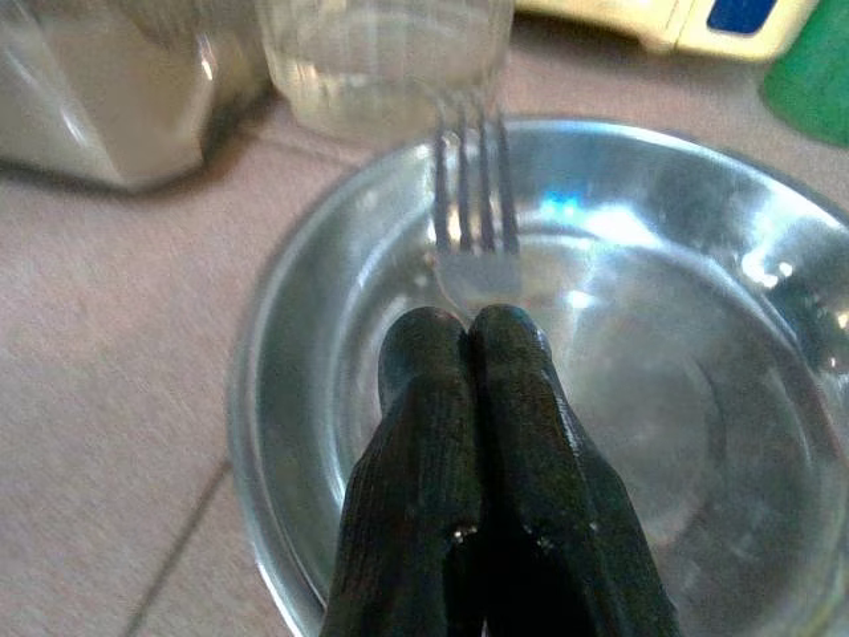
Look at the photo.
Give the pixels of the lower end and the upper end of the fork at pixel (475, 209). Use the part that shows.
(480, 316) and (470, 95)
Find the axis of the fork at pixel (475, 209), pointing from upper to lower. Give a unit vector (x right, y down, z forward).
(0.04, 1.00, 0.00)
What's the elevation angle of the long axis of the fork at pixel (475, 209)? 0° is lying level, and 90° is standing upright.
32°.
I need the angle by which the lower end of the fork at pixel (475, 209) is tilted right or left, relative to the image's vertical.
Right by 3°.
